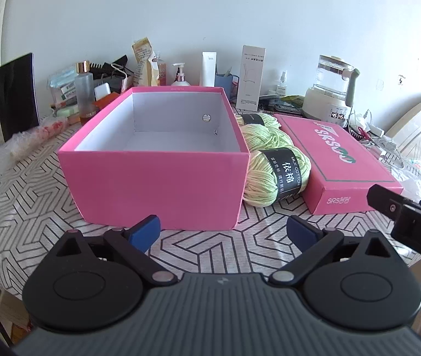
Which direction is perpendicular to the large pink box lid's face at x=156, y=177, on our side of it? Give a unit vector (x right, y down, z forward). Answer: (0.04, 0.60, -0.80)
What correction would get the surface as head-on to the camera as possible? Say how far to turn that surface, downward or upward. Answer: turn it upward by 38°
